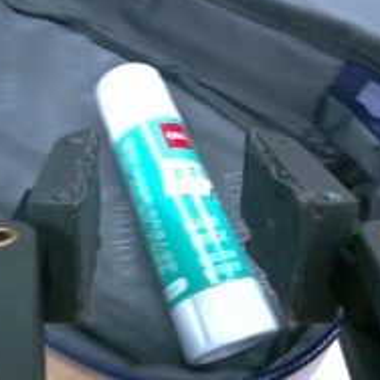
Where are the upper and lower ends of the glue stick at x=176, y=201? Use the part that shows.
x=121, y=65 and x=236, y=352

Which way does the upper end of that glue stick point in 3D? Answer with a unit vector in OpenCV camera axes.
x=-0.36, y=-0.86, z=0.35

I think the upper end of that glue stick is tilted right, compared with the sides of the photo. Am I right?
No.

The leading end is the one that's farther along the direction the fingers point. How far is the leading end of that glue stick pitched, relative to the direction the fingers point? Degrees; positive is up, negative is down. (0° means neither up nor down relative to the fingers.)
41

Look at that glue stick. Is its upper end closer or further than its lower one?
Further.

